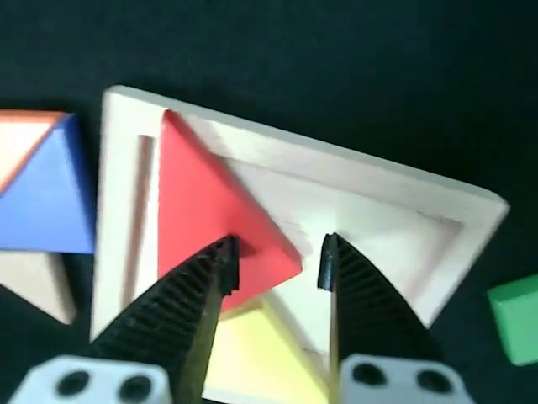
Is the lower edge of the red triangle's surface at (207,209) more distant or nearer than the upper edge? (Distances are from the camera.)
More distant.
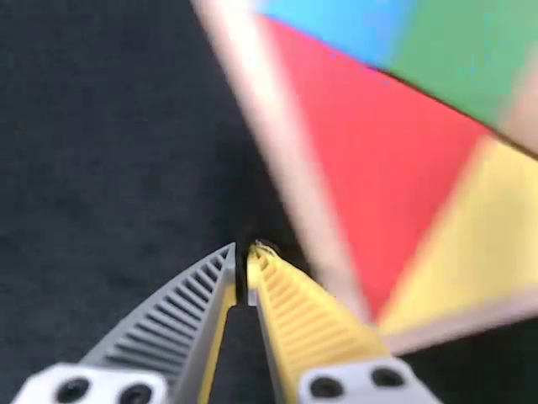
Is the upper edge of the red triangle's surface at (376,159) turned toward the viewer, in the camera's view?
Yes.
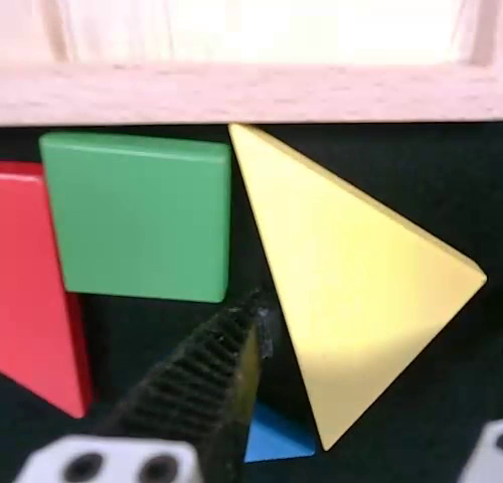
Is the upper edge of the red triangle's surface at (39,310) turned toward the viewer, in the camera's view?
Yes.
